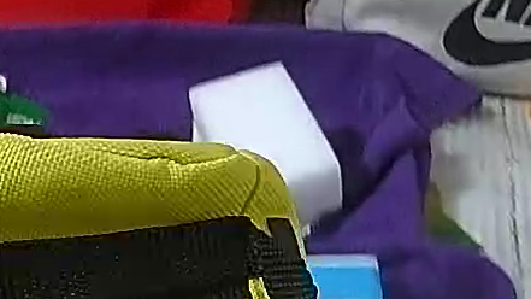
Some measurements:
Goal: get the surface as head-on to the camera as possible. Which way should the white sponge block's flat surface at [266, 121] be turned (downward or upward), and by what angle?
Turn it 50 degrees downward.
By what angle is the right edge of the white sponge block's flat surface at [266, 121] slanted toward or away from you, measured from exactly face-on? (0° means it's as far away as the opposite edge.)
6 degrees toward me.
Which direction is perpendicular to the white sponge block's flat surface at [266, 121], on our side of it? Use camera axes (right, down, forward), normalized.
(-0.07, -0.73, -0.68)
